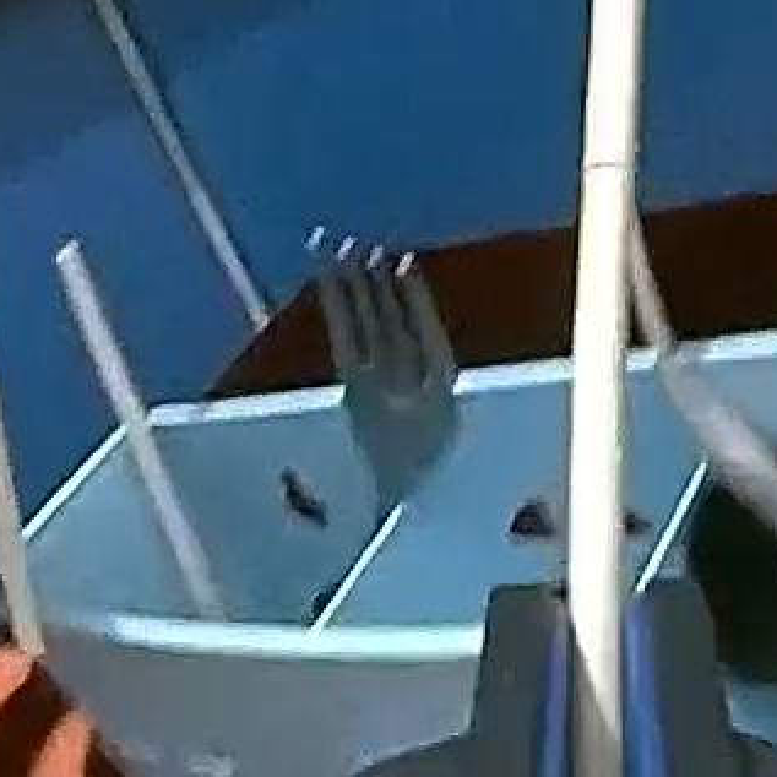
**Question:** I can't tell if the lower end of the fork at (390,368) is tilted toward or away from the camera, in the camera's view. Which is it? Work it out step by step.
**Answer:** Ends: lower (418,506); upper (364,230)
Axis, upper to lower (right, down, forward): (0.13, 0.66, 0.74)
Result: away

